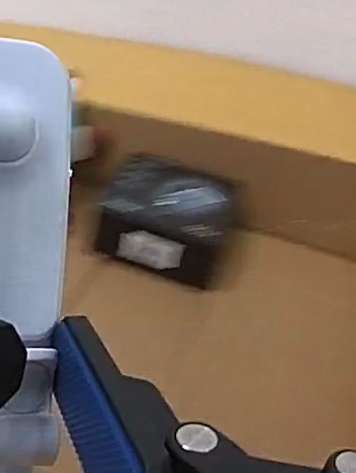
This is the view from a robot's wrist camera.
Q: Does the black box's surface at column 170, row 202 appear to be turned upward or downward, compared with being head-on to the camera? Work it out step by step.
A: Normal (right, down, forward): [0.21, -0.78, -0.58]
Result: Up
